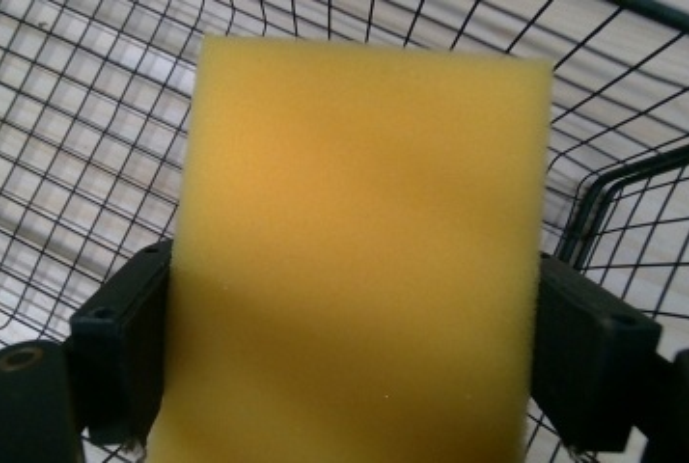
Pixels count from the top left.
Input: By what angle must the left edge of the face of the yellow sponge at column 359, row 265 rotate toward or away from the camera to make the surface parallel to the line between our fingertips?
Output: turn it 4 degrees toward the camera
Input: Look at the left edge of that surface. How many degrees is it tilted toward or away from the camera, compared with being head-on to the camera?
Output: 5 degrees toward
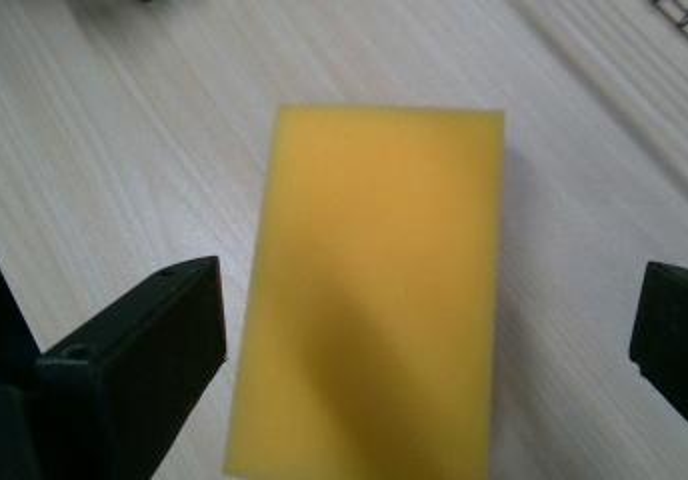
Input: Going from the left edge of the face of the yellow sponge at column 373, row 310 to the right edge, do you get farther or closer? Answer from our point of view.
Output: closer
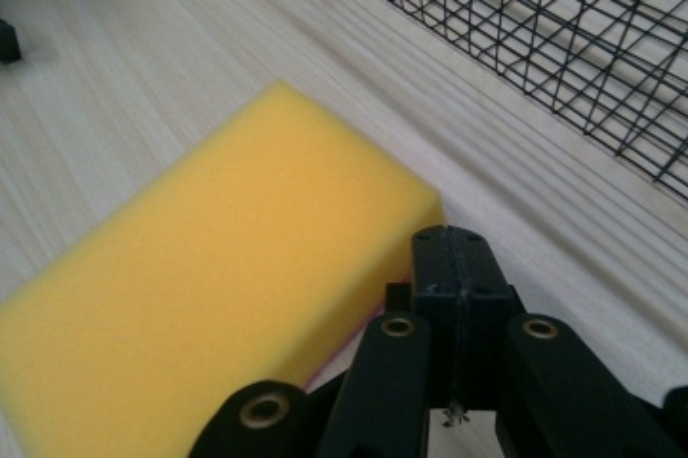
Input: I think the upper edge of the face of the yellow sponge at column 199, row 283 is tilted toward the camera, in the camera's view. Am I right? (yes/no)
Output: no
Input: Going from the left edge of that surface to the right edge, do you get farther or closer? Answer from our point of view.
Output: closer
